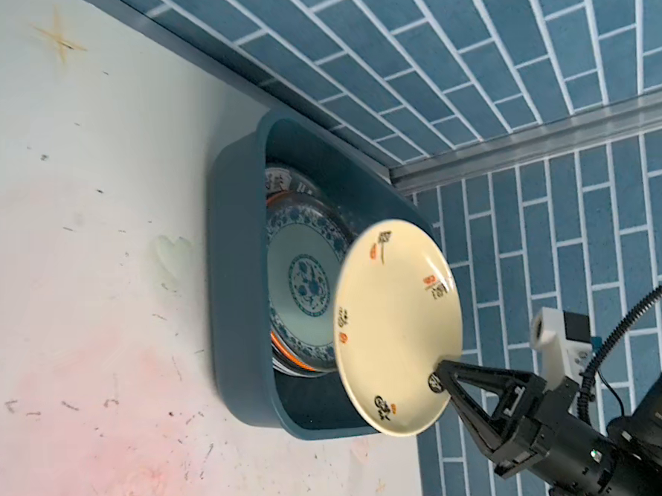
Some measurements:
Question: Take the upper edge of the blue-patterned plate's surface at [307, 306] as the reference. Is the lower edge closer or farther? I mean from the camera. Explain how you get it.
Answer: Normal (right, down, forward): [0.81, -0.24, -0.54]
Result: Closer.

